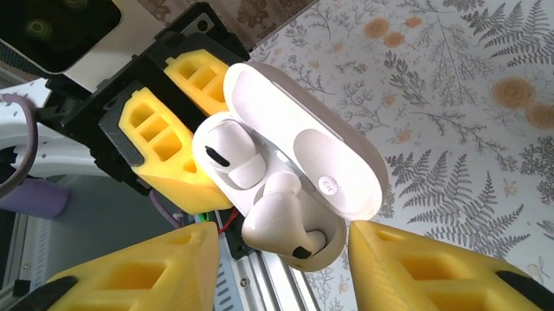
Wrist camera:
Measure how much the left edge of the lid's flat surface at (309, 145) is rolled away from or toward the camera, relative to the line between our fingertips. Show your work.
Normal (right, down, forward): x=-0.62, y=0.40, z=-0.68
Line between the fingertips: x=1.00, y=-0.02, z=-0.01
Result: Away by 38°
